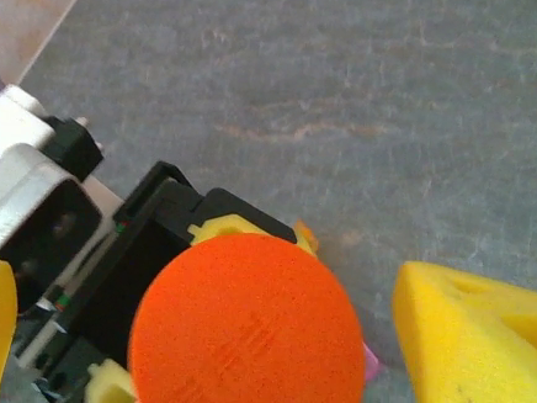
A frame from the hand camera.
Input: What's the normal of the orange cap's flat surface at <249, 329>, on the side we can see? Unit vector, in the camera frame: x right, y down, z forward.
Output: (0.04, -0.45, -0.89)
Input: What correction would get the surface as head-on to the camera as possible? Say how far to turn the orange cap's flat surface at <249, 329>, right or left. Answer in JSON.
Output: {"turn": "none", "degrees": 0}
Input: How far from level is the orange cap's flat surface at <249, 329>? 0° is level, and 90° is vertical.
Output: 26°
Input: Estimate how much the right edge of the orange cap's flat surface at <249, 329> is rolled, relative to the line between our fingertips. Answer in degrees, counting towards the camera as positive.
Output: 4
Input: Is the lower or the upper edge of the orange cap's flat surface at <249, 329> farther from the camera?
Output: The upper edge
